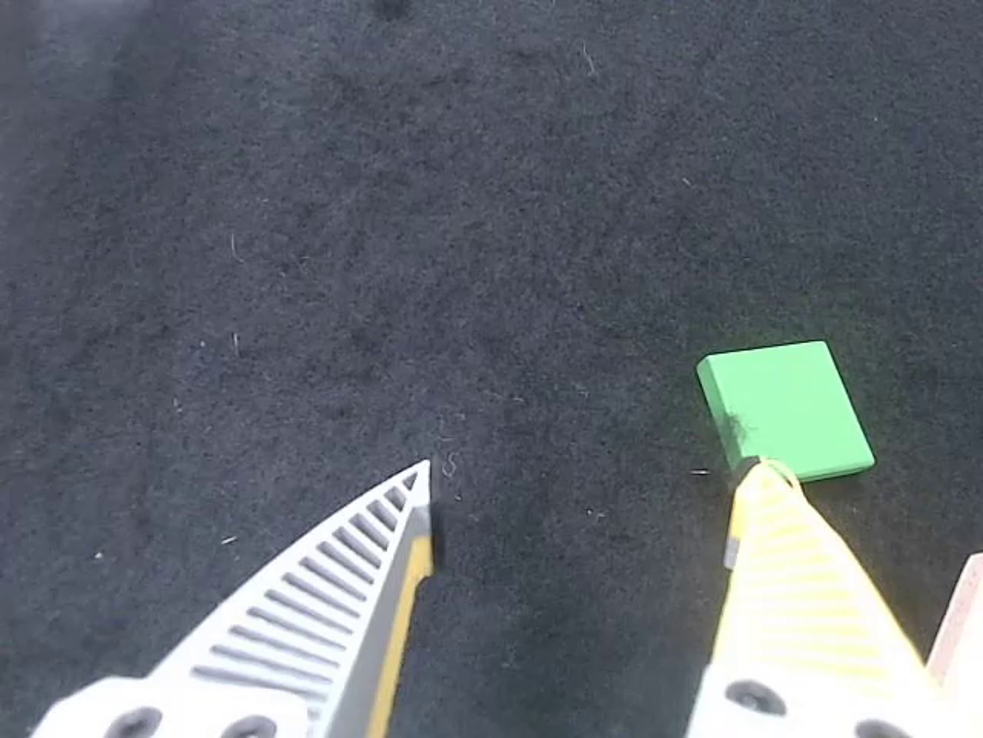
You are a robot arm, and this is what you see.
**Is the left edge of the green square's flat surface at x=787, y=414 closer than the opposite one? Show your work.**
Normal (right, down, forward): [0.13, -0.37, -0.92]
Result: yes

